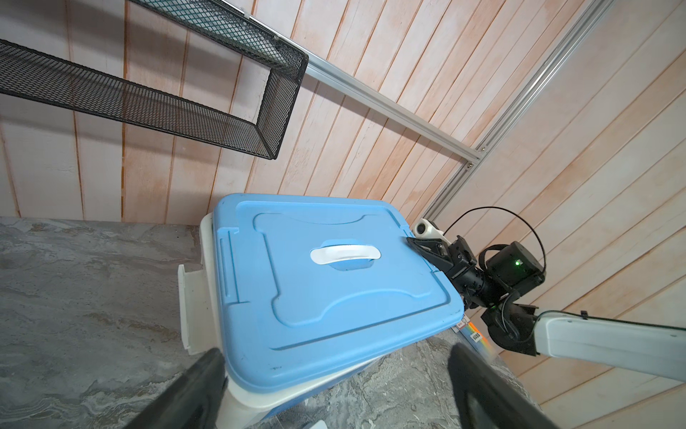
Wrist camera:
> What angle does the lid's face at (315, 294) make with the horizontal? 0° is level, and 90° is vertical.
8°
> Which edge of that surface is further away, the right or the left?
the right edge
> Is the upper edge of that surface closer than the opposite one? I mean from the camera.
no
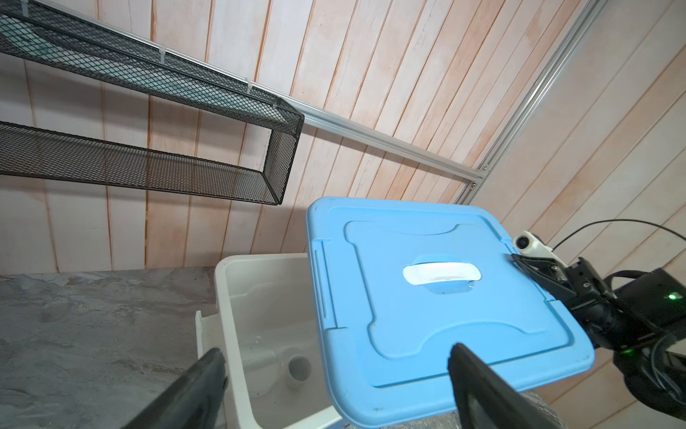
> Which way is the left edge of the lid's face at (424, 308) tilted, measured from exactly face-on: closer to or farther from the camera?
closer to the camera
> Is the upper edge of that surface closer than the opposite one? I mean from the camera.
no
